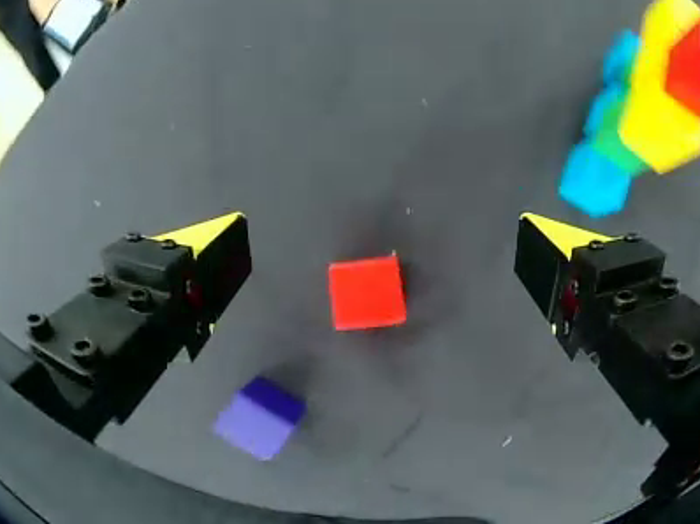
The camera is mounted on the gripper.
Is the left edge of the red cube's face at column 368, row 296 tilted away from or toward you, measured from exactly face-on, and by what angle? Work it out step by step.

Normal (right, down, forward): x=-0.07, y=0.00, z=-1.00
Result: Away by 2°.

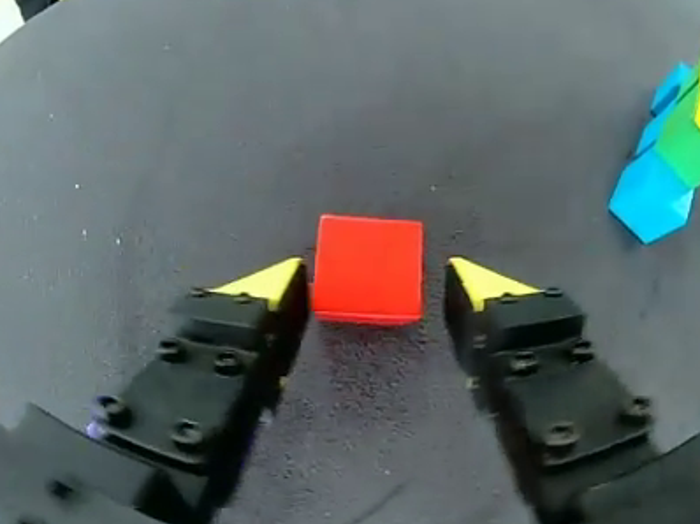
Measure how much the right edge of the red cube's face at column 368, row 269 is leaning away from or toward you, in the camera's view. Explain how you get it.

Normal (right, down, forward): x=0.04, y=-0.22, z=-0.97
Result: Away by 5°.

